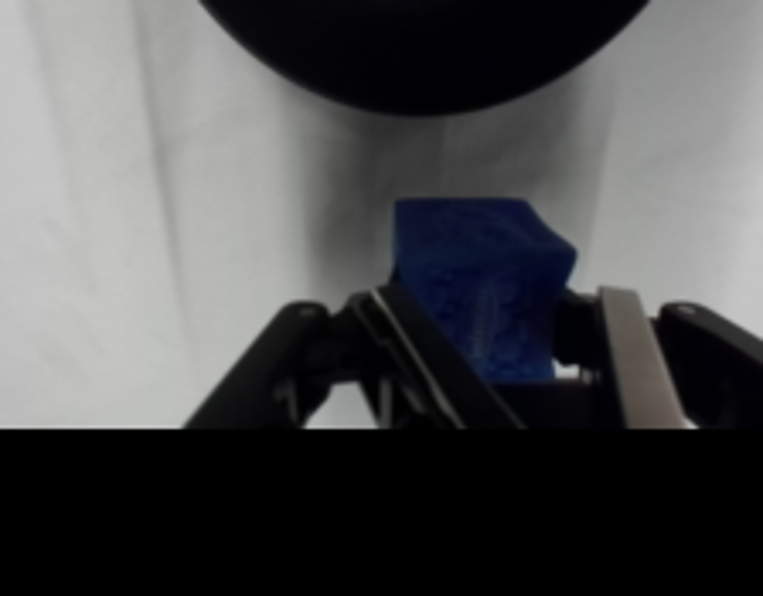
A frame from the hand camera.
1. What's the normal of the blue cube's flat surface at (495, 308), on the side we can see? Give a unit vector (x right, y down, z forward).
[0.02, 0.42, -0.91]
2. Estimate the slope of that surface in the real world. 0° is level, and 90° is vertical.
4 deg
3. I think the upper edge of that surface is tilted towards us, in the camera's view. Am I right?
Yes
